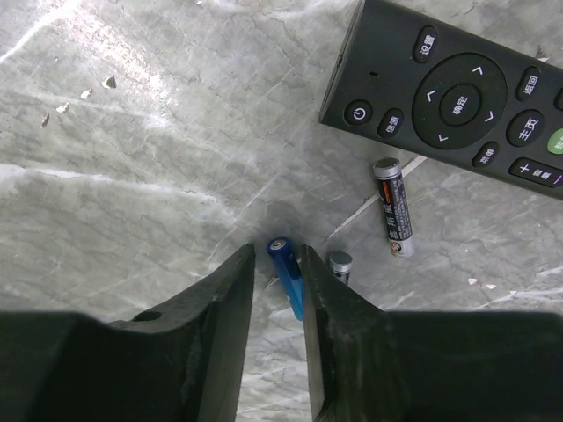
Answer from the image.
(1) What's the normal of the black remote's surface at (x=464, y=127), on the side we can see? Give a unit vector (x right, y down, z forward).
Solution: x=0.01, y=0.46, z=-0.89
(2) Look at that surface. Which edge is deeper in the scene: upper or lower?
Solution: the lower edge
